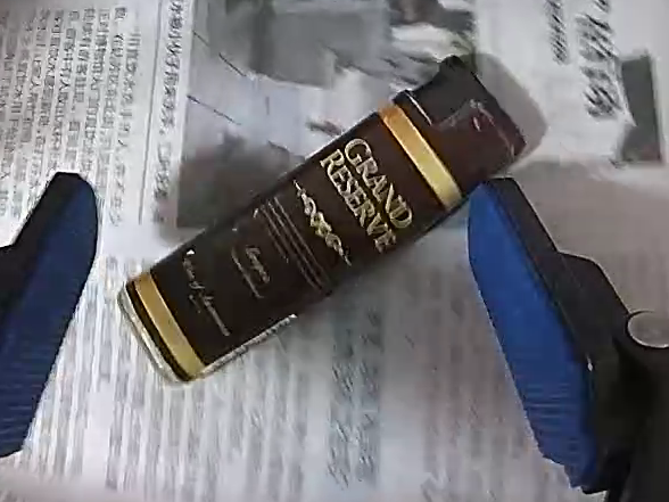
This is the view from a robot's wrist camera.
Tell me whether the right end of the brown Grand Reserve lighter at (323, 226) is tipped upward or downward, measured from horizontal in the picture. upward
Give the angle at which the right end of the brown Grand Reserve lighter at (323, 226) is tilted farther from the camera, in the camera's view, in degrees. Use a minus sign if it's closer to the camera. 1
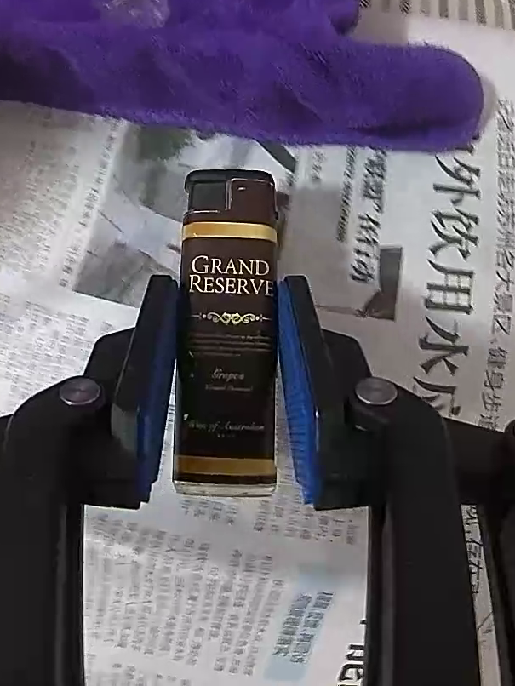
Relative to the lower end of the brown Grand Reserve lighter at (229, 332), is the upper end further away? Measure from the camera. yes
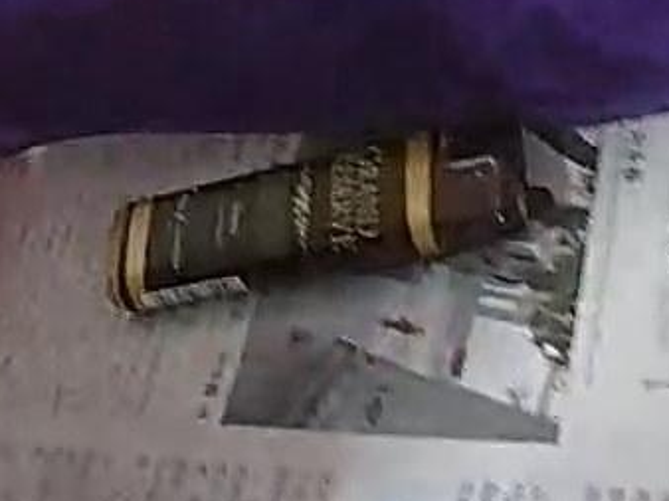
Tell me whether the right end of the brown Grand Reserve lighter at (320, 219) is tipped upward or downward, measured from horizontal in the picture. upward
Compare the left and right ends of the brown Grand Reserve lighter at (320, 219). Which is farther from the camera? the left end
